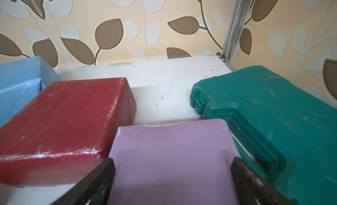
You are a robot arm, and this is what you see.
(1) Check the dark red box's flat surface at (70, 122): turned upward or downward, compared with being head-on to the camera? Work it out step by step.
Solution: Normal (right, down, forward): (-0.02, -0.73, -0.69)
Result: upward
